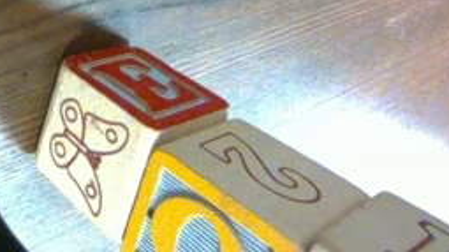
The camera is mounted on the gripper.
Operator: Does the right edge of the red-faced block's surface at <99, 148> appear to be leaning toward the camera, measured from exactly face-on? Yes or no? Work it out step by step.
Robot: Normal (right, down, forward): x=-0.53, y=0.23, z=-0.82
Result: yes
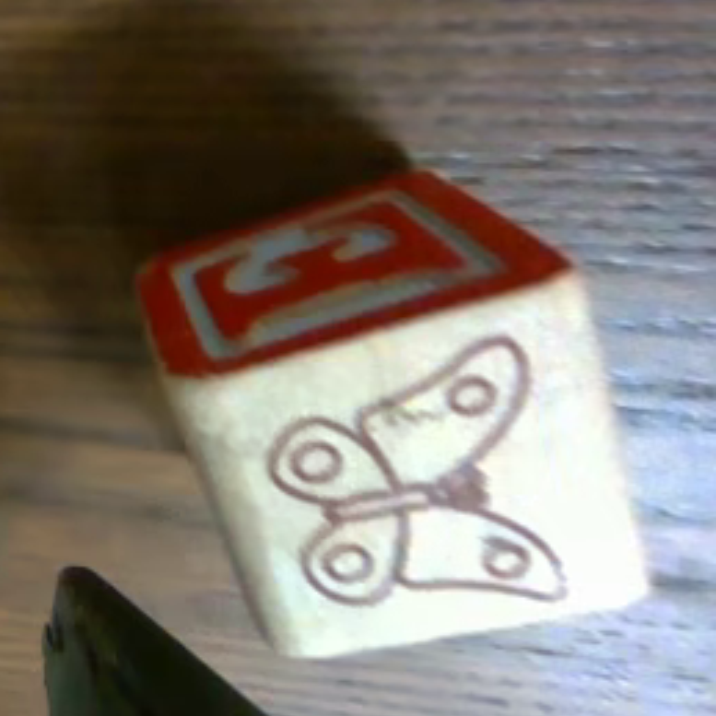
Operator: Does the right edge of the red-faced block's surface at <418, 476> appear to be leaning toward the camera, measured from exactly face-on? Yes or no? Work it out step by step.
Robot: Normal (right, down, forward): x=0.28, y=0.42, z=-0.86
Result: no
